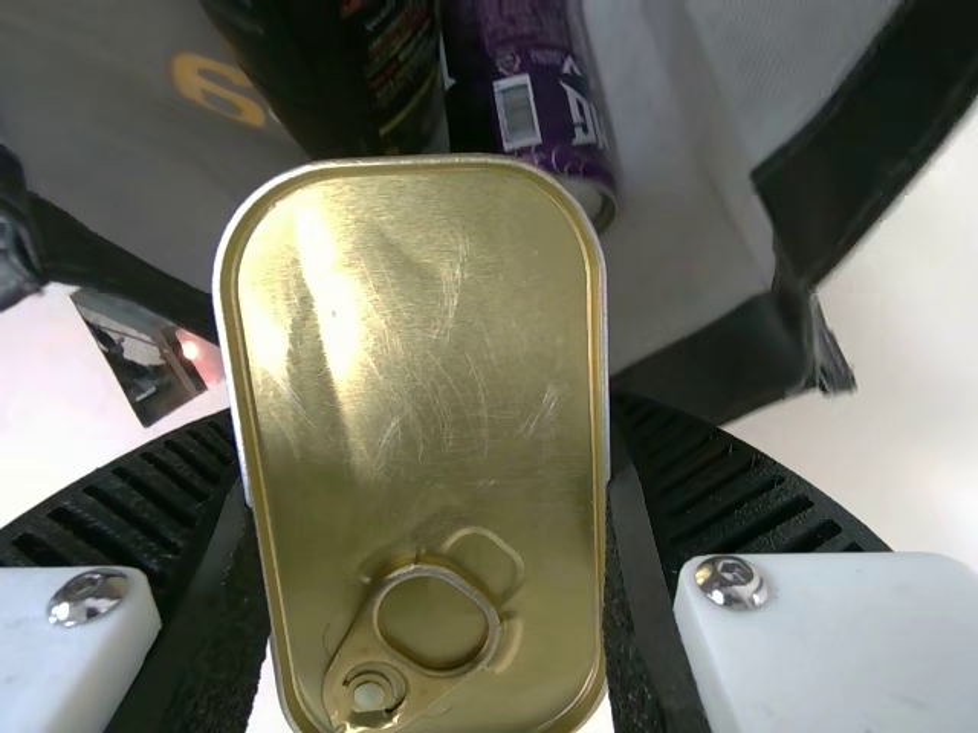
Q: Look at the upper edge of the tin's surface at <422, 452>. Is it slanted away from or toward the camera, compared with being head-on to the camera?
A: toward the camera
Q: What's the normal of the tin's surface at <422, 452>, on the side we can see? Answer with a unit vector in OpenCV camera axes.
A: [0.09, 0.10, -0.99]
